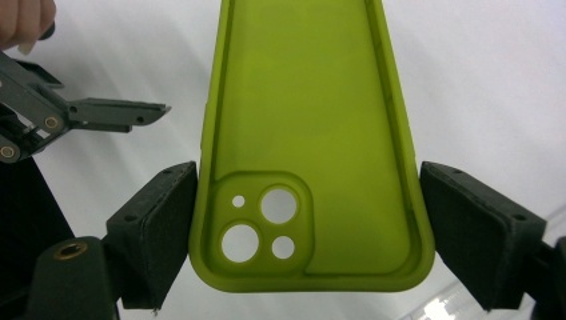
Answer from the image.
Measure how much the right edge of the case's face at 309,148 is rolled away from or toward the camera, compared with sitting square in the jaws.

Away from the camera by 1 degree.

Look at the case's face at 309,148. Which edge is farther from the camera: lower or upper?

The upper edge.

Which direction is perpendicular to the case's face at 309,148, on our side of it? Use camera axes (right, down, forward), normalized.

(0.02, -0.41, -0.91)

